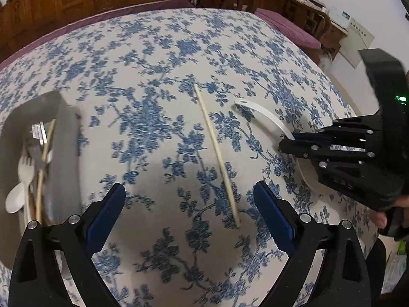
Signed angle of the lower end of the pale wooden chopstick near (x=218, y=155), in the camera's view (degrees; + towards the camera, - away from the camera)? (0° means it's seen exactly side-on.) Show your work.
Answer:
Ends: lower (x=239, y=227); upper (x=195, y=83)
Axis, upper to lower (right, down, forward): x=0.24, y=0.89, z=-0.39
Result: 26
